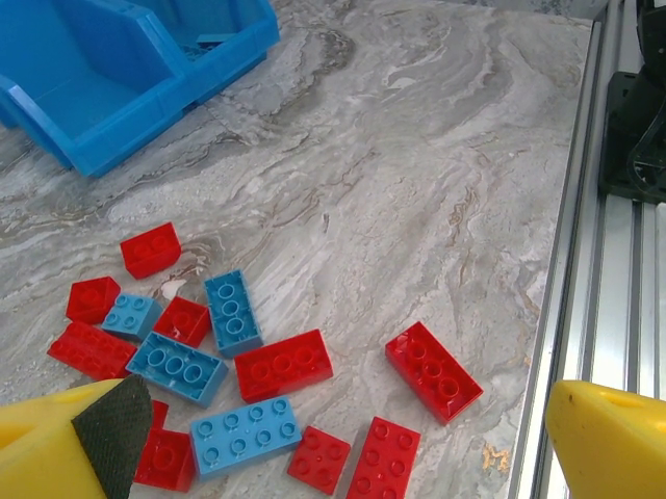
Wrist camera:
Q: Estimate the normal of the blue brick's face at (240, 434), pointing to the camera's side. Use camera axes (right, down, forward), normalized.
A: (0.28, -0.66, -0.69)
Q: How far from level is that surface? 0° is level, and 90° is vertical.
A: 22 degrees
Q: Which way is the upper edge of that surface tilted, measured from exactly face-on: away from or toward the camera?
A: away
